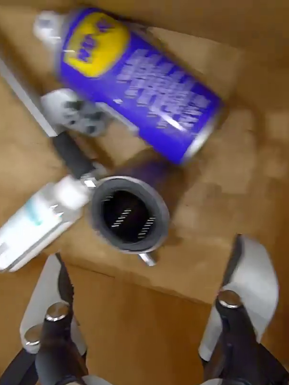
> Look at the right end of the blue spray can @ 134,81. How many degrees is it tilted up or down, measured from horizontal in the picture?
37 deg down
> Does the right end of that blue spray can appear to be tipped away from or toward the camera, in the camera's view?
toward
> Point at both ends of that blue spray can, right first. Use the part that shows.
206,139 and 39,12
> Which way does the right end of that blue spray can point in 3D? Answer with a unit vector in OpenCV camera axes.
x=0.79, y=0.60, z=-0.09
